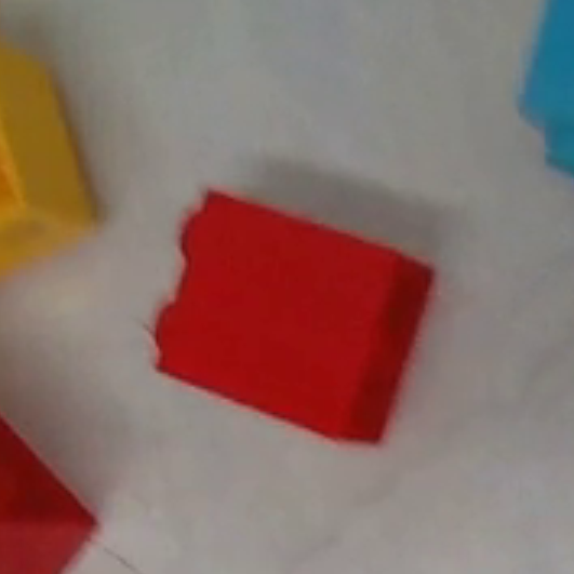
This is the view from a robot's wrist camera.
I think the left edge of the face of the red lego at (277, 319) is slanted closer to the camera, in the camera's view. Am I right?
No
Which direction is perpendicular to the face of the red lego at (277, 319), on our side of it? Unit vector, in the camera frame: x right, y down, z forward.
[-0.50, -0.15, -0.86]
